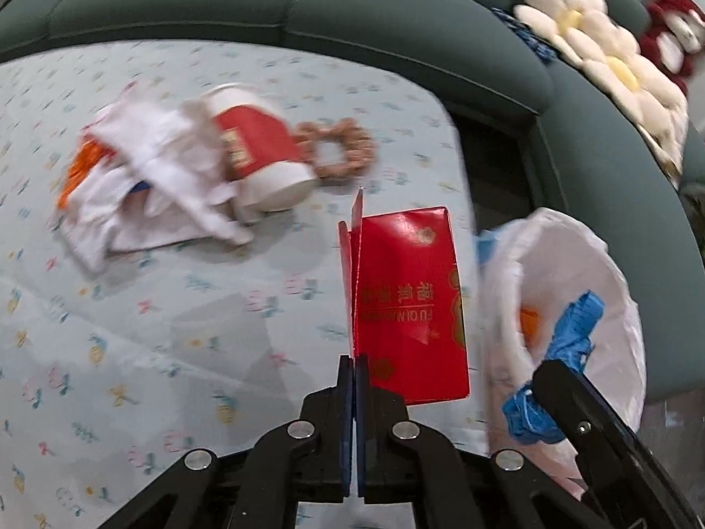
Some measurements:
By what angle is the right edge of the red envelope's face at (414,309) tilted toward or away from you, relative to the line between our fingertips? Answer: 15 degrees toward me
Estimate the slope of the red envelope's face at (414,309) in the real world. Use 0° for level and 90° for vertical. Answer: 33 degrees
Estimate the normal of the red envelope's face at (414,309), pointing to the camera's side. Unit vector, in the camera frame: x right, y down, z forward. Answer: (-0.25, -0.17, -0.95)
